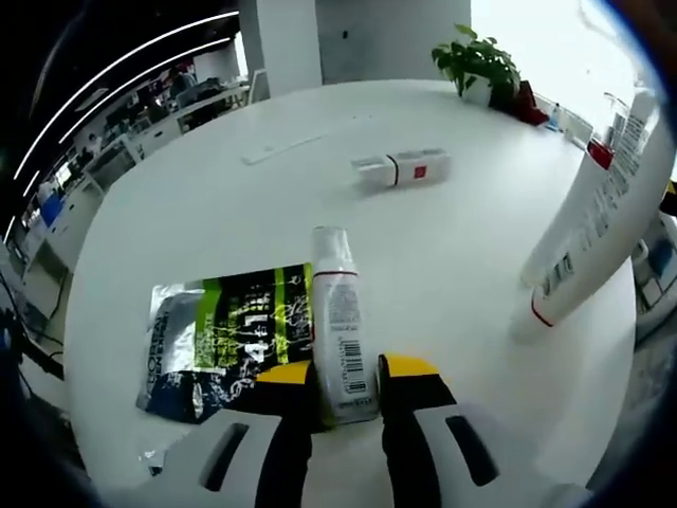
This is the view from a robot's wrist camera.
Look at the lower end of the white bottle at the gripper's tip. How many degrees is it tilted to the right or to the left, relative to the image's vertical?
To the right by 7°
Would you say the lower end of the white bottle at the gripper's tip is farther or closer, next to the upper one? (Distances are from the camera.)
Closer
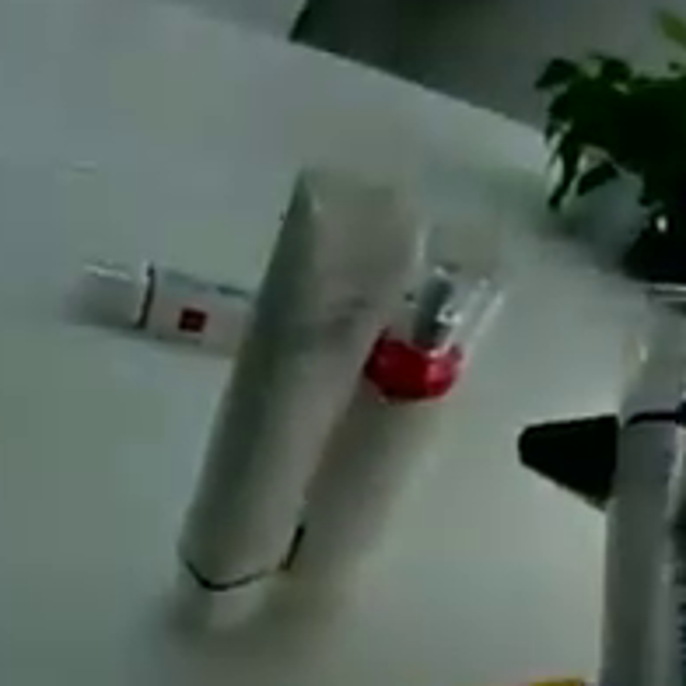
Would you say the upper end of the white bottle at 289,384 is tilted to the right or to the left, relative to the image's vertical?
To the right
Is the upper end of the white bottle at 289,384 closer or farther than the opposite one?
Closer
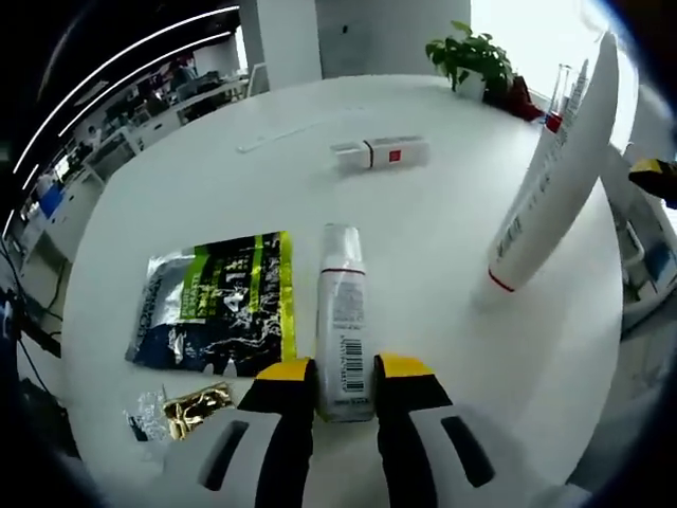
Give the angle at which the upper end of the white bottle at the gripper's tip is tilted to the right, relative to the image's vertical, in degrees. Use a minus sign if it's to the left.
-1
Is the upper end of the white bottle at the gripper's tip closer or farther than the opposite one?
Farther
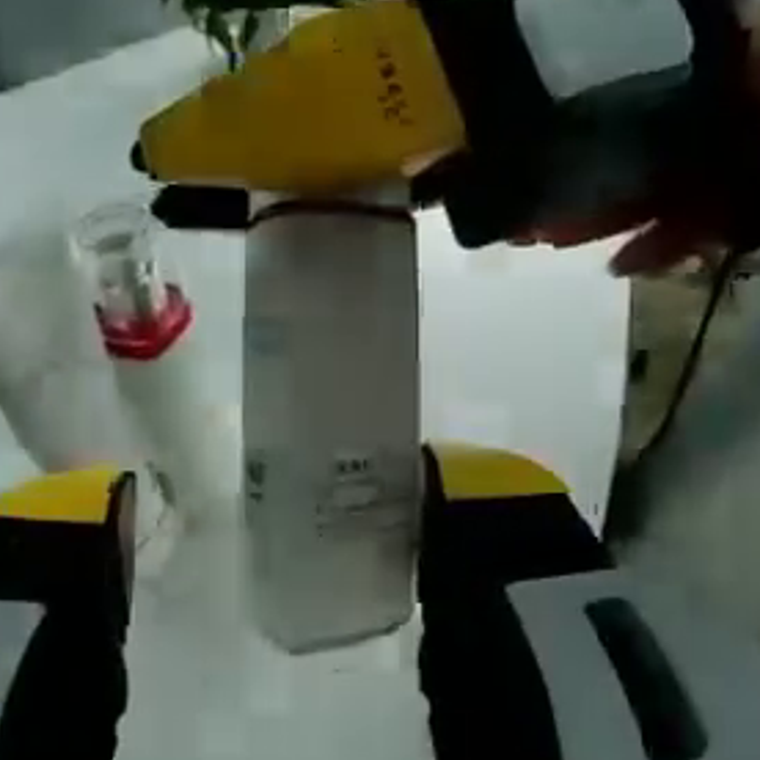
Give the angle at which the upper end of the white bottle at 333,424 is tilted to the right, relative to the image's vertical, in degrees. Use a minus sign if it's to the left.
-1
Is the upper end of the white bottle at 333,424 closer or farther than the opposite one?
Closer
